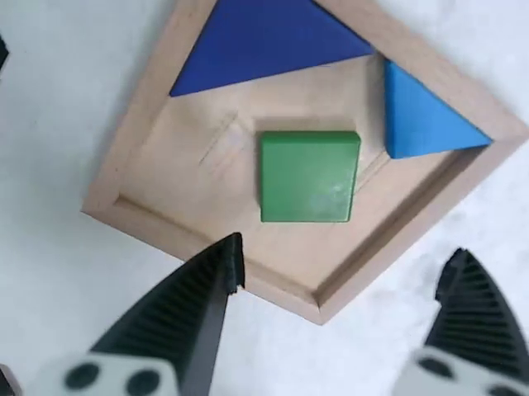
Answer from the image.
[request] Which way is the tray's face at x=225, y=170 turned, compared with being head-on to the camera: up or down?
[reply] down
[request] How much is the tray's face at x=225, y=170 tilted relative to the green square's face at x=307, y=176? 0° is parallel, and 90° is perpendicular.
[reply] 3°
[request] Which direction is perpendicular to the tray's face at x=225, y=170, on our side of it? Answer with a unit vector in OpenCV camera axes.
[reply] [-0.06, 0.49, -0.87]
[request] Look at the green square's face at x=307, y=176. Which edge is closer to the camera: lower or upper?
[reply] the upper edge
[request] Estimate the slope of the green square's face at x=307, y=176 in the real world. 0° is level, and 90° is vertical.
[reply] 3°
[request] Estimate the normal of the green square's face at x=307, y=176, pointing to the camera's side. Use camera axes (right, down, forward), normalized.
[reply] [-0.04, 0.53, -0.85]
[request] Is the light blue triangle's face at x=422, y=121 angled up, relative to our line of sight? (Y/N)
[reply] N
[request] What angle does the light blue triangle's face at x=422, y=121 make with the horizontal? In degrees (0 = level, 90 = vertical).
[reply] 4°
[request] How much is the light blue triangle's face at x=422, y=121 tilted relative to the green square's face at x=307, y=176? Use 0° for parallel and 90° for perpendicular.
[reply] 6°
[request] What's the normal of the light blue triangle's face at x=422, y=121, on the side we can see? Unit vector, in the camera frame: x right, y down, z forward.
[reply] [-0.02, 0.44, -0.90]
